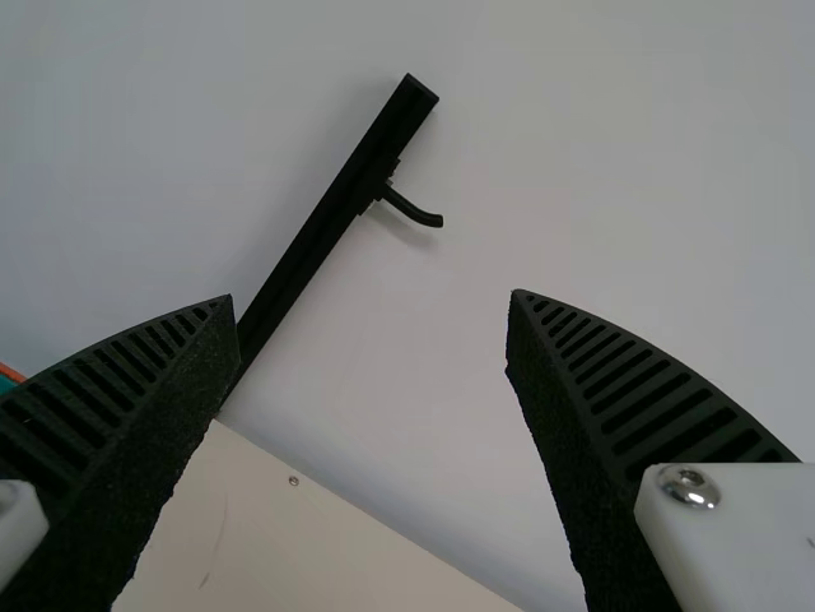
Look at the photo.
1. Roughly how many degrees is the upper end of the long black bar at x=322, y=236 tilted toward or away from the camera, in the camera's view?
21 deg toward
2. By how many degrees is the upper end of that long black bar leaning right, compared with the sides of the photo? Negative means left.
36
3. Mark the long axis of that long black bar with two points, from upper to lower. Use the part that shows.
x=429, y=89 and x=217, y=382
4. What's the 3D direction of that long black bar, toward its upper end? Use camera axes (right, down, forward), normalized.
[0.61, -0.72, -0.32]
